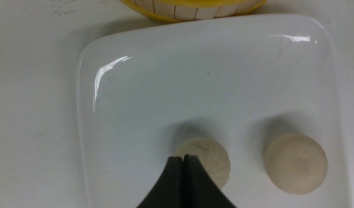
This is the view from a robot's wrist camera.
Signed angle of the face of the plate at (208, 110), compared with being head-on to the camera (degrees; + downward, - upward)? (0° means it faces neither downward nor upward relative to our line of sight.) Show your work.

Normal (right, down, forward): [0.05, 0.01, -1.00]
Result: 2

